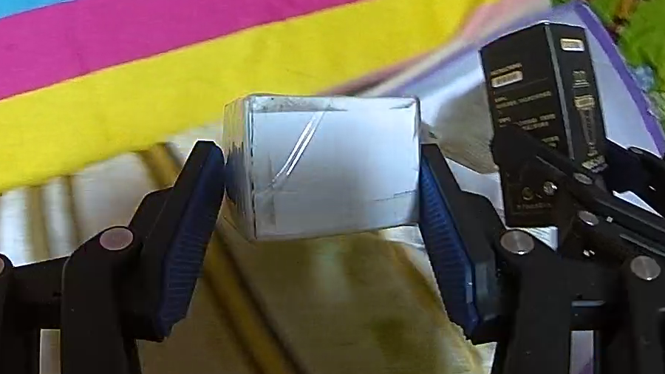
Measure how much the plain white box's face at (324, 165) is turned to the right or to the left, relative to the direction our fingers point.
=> to the right by 17 degrees
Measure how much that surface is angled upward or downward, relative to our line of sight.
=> downward by 5 degrees
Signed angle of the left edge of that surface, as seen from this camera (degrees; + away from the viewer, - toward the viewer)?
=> -18
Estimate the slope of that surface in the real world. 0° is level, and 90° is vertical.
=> 20 degrees
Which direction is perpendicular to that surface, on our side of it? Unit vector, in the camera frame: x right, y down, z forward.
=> (0.32, 0.13, -0.94)
